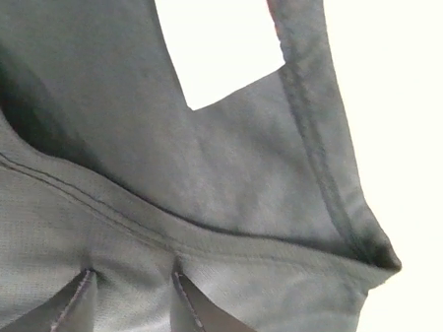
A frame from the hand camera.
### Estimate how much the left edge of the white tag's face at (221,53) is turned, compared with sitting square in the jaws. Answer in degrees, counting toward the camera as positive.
5

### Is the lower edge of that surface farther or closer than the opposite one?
farther

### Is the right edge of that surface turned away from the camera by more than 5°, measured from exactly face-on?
yes

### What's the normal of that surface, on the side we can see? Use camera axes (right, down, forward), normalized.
(0.24, 0.55, -0.80)

